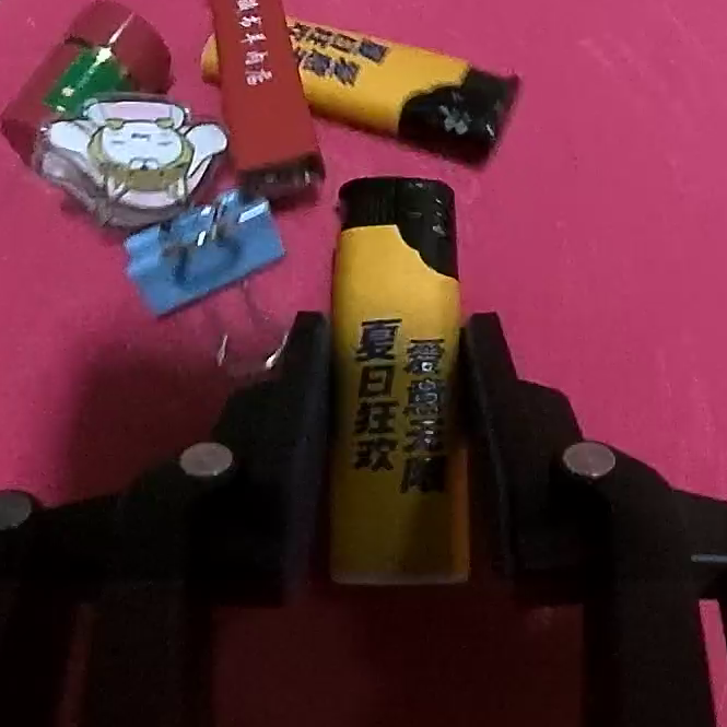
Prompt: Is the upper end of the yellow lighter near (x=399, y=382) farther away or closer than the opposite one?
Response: Farther away

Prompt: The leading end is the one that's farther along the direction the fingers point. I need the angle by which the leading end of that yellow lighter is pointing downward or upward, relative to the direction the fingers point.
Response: 42 degrees upward

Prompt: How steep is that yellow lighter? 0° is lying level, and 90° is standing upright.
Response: 2 degrees

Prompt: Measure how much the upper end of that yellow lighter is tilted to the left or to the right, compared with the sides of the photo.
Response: 3 degrees to the left

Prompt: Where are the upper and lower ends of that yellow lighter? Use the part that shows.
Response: (x=390, y=177) and (x=409, y=584)

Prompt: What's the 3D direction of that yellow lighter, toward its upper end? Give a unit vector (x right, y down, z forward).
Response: [-0.02, -0.96, 0.27]

